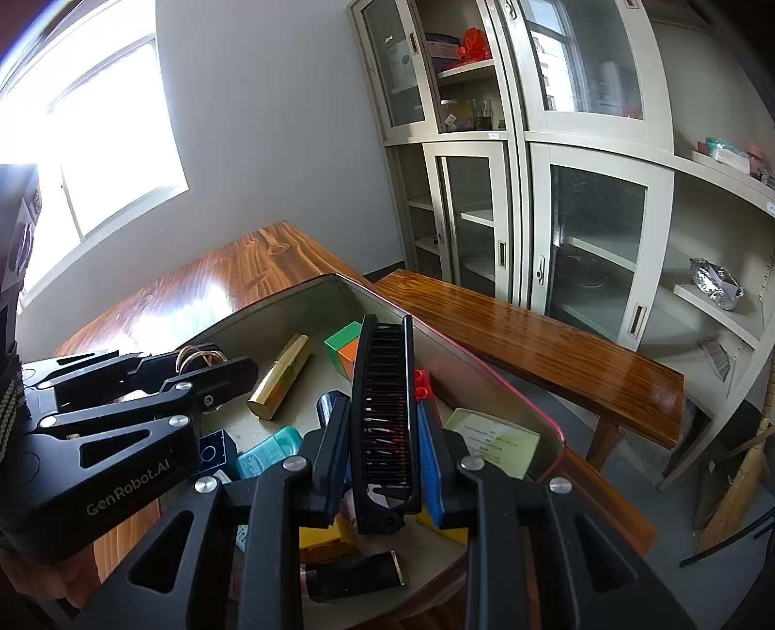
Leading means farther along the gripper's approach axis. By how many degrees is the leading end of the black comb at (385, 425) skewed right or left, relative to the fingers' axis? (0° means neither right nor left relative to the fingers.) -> Left by 1°
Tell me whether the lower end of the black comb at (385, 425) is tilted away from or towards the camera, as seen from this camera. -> Towards the camera
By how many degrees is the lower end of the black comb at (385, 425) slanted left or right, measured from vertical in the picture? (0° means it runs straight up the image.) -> Right by 1°
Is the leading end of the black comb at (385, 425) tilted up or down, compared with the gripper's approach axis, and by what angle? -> Up by 34°
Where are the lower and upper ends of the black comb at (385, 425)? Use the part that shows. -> (387, 533) and (382, 315)
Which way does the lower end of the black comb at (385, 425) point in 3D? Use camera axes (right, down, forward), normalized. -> x=0.03, y=0.71, z=-0.70
